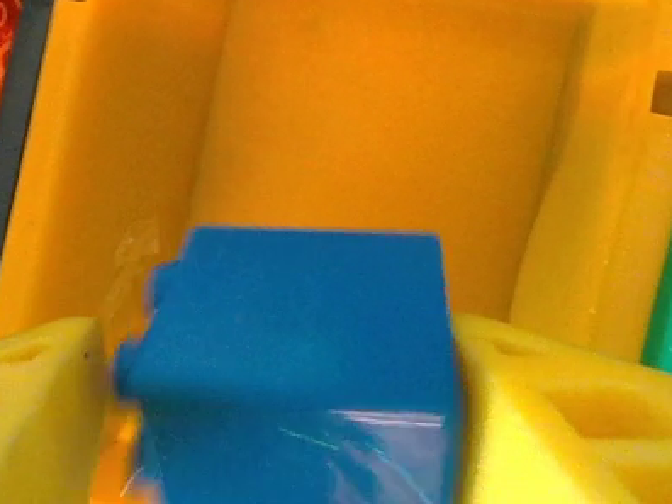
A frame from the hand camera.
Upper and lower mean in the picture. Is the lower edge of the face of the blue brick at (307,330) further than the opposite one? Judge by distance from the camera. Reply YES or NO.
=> NO
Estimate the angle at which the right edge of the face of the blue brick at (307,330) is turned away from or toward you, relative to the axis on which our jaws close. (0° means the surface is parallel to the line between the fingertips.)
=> Toward by 3 deg.
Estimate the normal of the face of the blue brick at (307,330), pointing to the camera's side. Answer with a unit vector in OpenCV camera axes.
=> [0.01, -0.74, -0.68]
